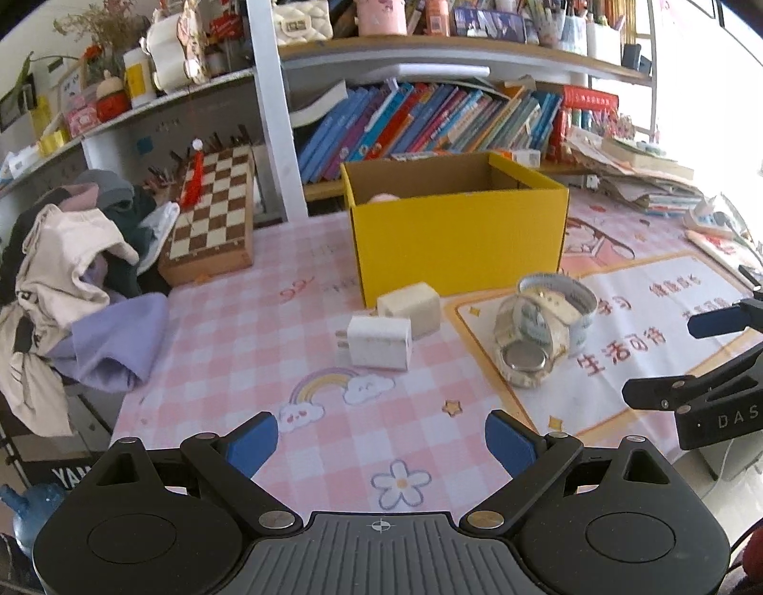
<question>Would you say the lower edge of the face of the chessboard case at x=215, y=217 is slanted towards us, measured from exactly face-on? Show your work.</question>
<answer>Normal (right, down, forward): [0.01, -0.52, -0.86]
Result: Yes.</answer>
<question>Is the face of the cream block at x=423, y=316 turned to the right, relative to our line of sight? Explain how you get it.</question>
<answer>Normal (right, down, forward): [0.44, 0.40, -0.80]
Result: Yes.</answer>
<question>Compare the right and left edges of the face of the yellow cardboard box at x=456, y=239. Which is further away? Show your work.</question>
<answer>Normal (right, down, forward): [0.15, 0.55, -0.82]
Result: Right.</answer>
